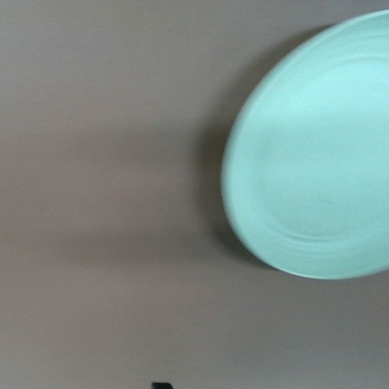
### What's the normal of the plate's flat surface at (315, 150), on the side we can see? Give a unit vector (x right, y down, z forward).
x=0.30, y=0.27, z=-0.92

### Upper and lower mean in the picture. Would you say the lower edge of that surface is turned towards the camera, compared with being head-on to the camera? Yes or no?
no

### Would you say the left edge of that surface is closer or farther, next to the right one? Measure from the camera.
closer

